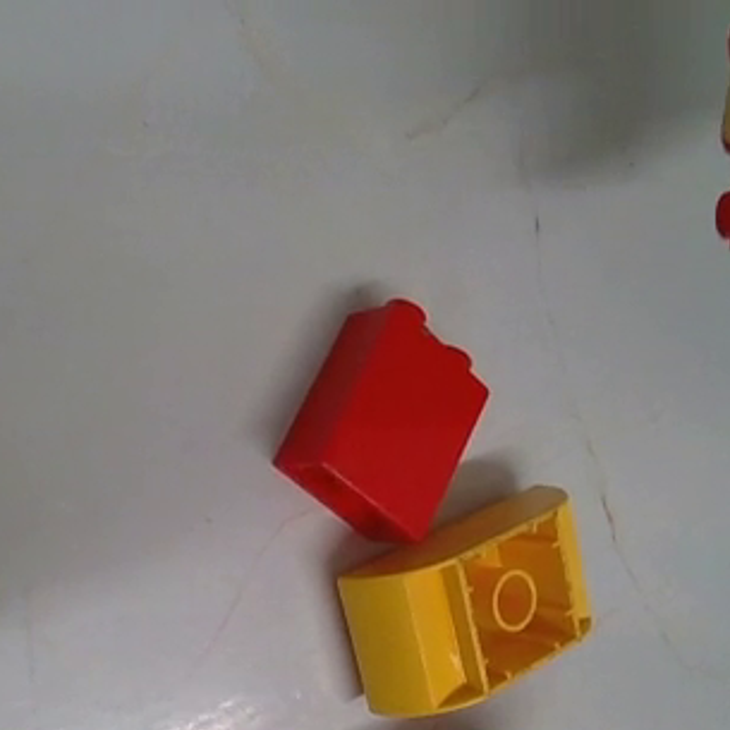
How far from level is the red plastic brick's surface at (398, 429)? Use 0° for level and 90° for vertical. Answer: 1 deg.
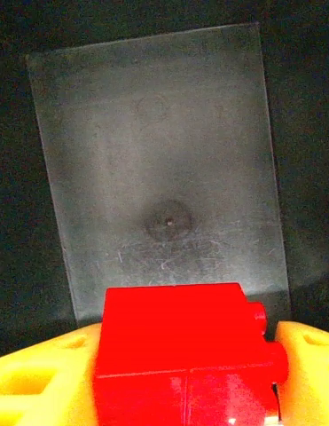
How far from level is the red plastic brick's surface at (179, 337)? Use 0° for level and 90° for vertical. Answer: 74 deg.
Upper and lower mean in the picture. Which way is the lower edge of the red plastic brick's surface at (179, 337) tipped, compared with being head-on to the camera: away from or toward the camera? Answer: Toward.
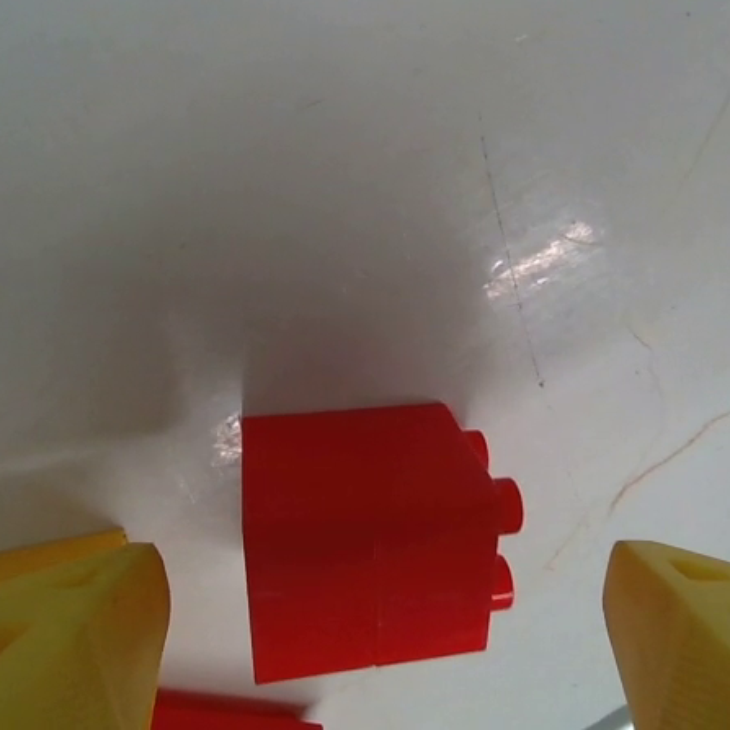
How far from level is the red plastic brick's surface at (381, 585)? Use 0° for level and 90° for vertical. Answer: 1 deg.
